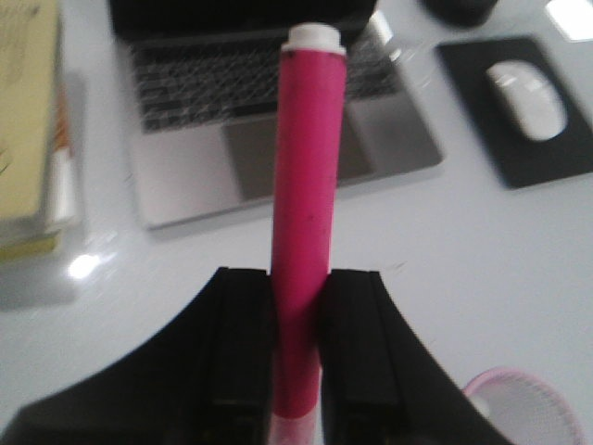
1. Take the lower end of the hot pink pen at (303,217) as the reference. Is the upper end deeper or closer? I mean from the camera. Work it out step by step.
Ends: upper (314,23); lower (291,418)
Axis, lower to upper (right, down, forward): (0.05, -0.94, -0.32)
Result: Closer.
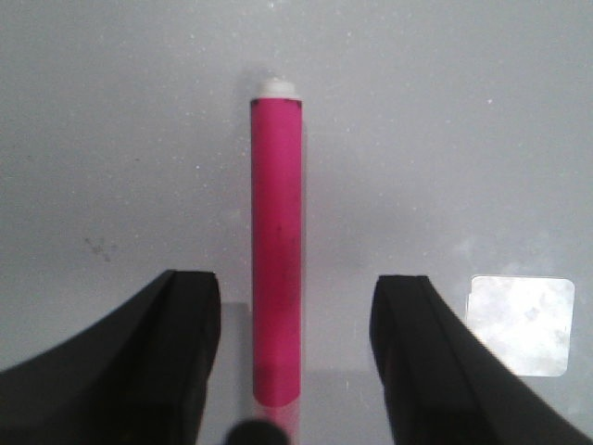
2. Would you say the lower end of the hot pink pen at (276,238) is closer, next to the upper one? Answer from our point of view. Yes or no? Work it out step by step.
Ends: lower (279,408); upper (273,79)
Axis, upper to lower (right, down, forward): (0.01, 0.98, 0.19)
Result: No.
